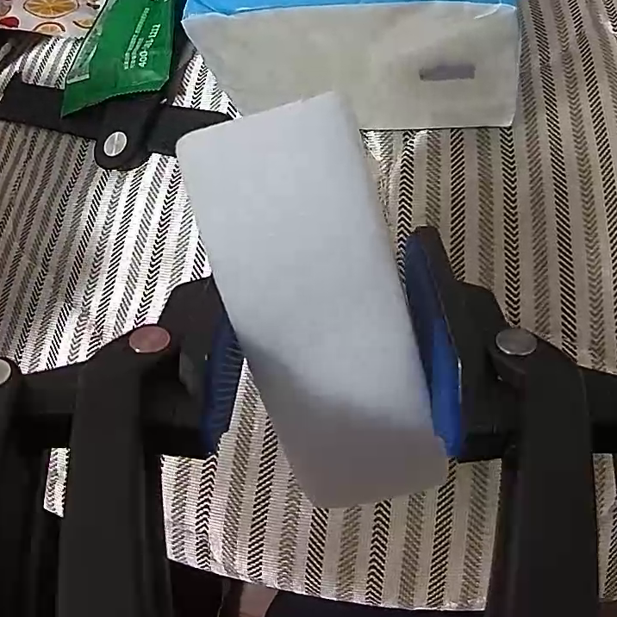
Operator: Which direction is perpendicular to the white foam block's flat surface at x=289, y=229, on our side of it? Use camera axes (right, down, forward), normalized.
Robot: (-0.10, 0.18, -0.98)
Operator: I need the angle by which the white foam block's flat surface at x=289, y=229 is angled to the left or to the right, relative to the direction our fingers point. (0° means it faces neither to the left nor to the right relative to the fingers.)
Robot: 3 deg left.
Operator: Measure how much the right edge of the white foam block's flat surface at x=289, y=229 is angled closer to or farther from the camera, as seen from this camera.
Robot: 8 deg closer.
